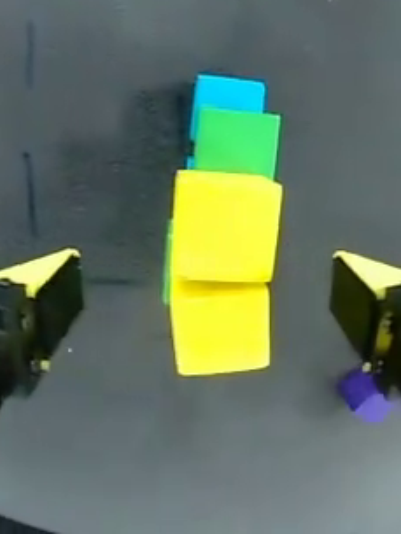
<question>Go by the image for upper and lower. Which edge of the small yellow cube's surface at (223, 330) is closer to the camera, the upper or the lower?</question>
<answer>The upper edge</answer>
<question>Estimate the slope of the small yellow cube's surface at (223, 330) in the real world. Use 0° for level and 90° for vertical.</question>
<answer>4 degrees</answer>
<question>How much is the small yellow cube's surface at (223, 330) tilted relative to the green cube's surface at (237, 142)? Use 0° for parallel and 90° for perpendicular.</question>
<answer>6 degrees</answer>
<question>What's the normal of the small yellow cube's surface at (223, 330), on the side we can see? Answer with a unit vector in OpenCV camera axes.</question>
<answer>[0.05, 0.31, -0.95]</answer>
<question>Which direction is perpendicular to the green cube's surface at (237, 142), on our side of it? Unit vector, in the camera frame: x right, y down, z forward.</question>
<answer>[0.07, 0.40, -0.91]</answer>
